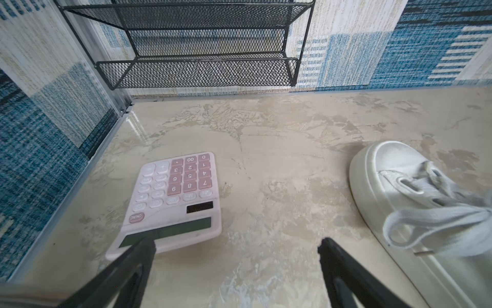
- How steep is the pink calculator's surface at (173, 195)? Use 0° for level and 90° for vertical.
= 8 degrees
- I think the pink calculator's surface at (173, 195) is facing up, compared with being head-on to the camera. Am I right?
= yes
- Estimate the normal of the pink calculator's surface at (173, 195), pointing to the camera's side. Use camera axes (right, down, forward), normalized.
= (-0.01, -0.75, -0.66)
